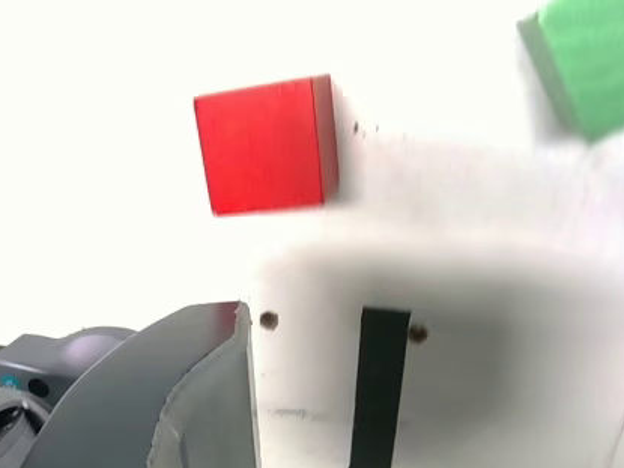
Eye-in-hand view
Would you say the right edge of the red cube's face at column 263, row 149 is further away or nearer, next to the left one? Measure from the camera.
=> nearer
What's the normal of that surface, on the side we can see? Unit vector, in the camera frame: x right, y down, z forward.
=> (-0.15, 0.24, -0.96)
